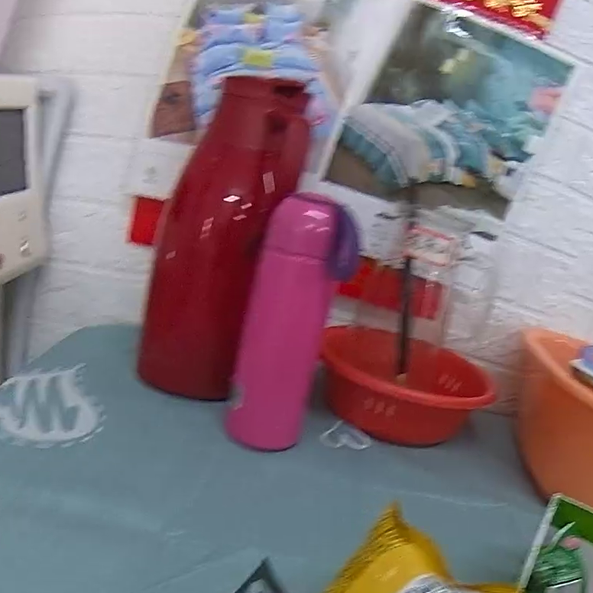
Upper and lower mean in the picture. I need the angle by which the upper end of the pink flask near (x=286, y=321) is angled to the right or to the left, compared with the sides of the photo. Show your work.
Ends: upper (x=319, y=193); lower (x=262, y=451)
Result: Right by 12 degrees.

